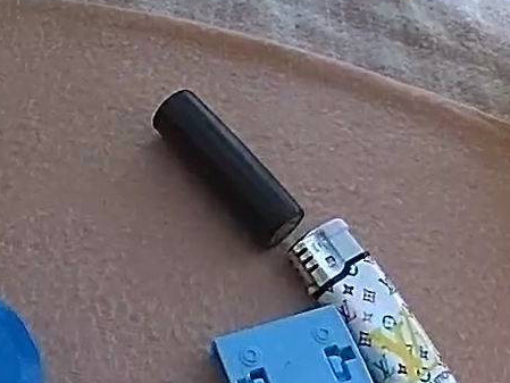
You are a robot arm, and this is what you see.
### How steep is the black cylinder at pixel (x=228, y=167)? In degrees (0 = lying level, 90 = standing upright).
1 degree

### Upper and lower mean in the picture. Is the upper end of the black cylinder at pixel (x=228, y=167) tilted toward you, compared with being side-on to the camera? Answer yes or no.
no

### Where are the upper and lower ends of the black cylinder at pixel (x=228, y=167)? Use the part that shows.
(x=165, y=101) and (x=289, y=236)

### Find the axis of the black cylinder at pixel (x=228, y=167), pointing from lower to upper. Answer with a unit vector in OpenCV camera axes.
(-0.65, -0.71, 0.29)

